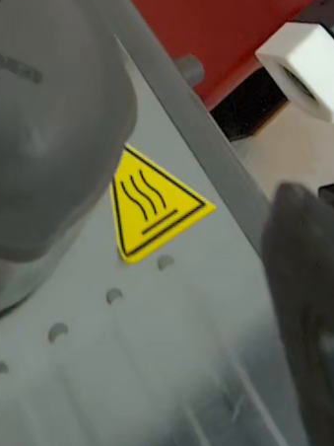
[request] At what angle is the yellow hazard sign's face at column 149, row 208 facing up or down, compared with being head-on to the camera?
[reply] 21° up
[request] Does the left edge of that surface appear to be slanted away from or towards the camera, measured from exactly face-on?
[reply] Towards the camera
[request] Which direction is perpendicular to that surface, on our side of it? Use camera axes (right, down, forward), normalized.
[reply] x=0.42, y=-0.32, z=-0.85
